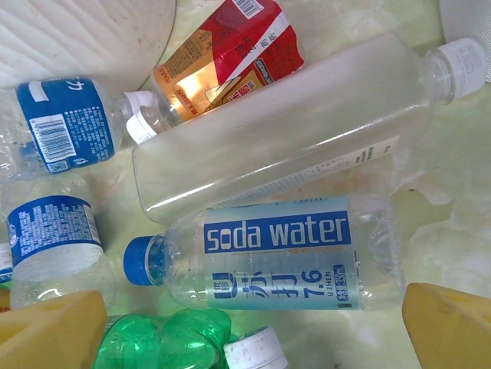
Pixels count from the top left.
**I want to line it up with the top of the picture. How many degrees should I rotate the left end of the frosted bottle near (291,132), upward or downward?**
turn it 21° upward

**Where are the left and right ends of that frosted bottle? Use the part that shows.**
(135,192) and (485,57)

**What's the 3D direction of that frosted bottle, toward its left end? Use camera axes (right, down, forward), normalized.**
(-0.92, 0.33, 0.23)

